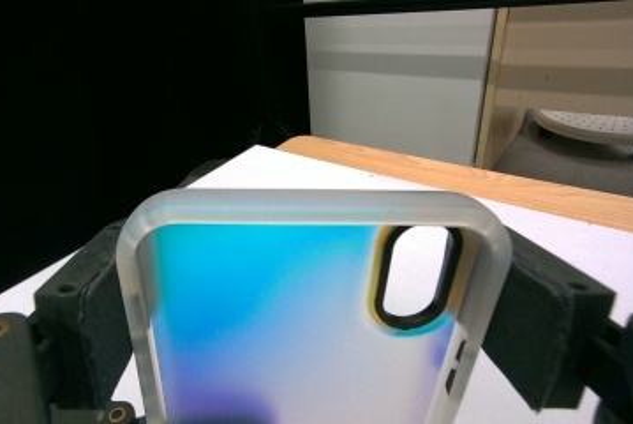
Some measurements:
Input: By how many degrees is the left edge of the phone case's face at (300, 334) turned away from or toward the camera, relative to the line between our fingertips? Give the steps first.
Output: Normal (right, down, forward): [0.16, 0.38, -0.91]
Line between the fingertips: [0.99, 0.01, 0.13]
Result: toward by 2°
